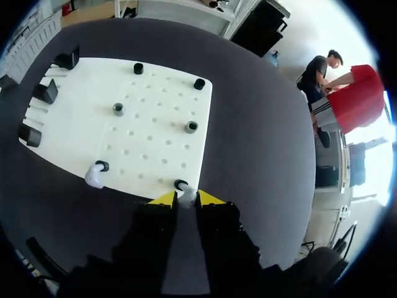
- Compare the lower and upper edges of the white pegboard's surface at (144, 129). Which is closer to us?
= The lower edge
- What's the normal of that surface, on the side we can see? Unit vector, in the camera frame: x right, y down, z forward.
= (0.34, -0.16, -0.93)
